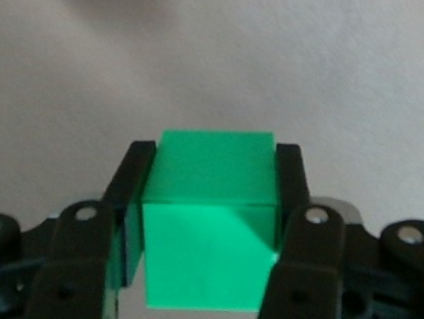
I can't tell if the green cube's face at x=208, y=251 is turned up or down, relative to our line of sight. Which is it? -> Down.
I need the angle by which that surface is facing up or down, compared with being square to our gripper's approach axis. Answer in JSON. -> {"direction": "down", "degrees": 6}
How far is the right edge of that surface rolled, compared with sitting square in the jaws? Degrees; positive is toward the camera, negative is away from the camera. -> 0
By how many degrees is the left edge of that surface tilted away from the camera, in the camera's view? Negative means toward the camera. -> 5
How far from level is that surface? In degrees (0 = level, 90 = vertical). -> 15 degrees.
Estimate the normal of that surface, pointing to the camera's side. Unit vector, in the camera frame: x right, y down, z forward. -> x=-0.06, y=0.47, z=-0.88
